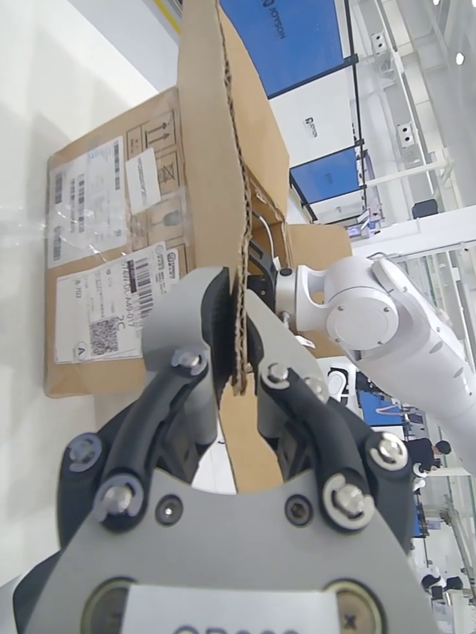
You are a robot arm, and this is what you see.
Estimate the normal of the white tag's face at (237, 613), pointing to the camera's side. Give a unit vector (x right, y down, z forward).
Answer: x=0.03, y=-0.86, z=-0.51
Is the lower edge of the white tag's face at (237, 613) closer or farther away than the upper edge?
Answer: Closer
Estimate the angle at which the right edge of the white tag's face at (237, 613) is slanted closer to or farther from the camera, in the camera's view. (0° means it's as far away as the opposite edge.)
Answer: 1° farther
